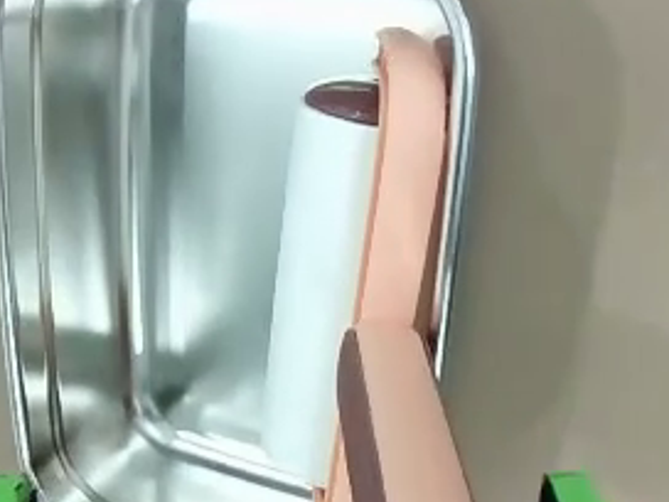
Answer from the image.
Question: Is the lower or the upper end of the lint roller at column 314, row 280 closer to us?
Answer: the upper end

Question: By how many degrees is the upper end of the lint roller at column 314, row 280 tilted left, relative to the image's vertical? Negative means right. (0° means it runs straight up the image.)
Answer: -7

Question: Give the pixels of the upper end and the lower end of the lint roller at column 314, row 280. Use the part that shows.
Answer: column 339, row 78 and column 289, row 482

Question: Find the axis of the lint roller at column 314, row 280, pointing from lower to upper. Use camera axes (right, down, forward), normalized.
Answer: [0.12, -0.93, -0.34]

